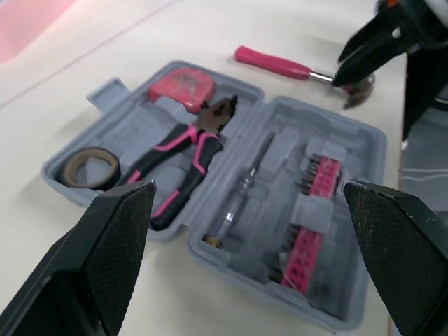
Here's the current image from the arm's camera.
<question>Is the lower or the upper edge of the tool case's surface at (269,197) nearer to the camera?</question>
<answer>Lower</answer>
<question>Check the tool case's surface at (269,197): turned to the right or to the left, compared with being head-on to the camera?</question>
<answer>Right</answer>
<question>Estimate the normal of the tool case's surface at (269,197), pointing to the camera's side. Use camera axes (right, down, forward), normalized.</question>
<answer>(0.07, -0.63, -0.77)</answer>
